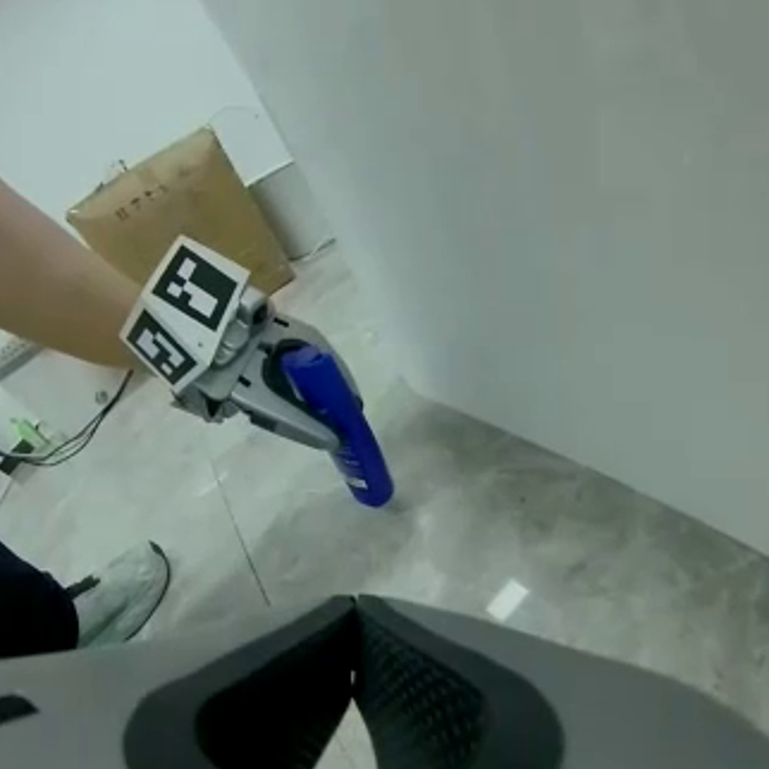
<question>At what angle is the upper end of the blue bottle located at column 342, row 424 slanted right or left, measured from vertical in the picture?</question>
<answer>29 degrees left.</answer>
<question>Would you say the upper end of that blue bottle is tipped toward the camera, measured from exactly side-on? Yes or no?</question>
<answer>Yes.</answer>
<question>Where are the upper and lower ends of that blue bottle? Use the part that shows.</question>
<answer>column 299, row 344 and column 386, row 503</answer>
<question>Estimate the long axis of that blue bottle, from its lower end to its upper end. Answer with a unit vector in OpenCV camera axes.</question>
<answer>x=-0.35, y=-0.80, z=-0.49</answer>
